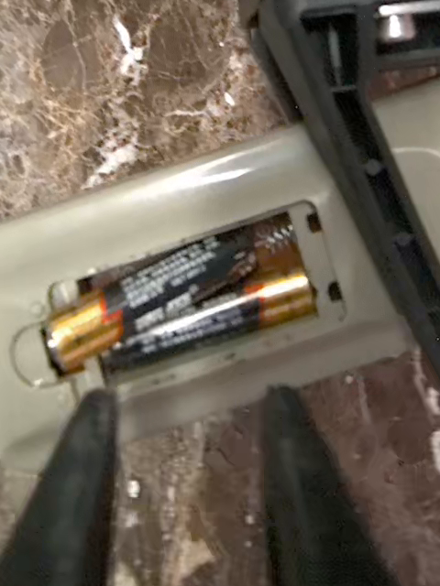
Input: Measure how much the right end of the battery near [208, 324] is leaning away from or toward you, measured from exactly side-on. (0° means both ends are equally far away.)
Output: Toward by 3 deg
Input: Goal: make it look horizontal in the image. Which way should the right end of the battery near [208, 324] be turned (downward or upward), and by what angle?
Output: Turn it down by 21 deg
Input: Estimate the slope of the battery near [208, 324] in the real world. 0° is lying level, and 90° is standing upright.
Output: 18 deg
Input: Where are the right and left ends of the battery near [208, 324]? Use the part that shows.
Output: [312, 284] and [102, 364]
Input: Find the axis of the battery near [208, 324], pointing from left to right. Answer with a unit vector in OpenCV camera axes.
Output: x=0.95, y=-0.32, z=-0.02
